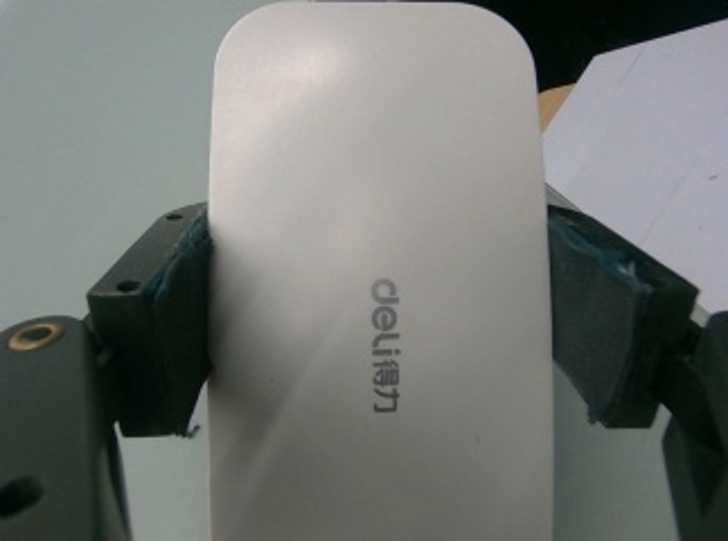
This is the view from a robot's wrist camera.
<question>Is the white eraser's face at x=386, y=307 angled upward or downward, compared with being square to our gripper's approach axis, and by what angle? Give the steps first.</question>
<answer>Normal (right, down, forward): [0.03, -0.08, -1.00]
Fingers: [-0.03, -0.30, 0.95]
Result: 22° upward</answer>
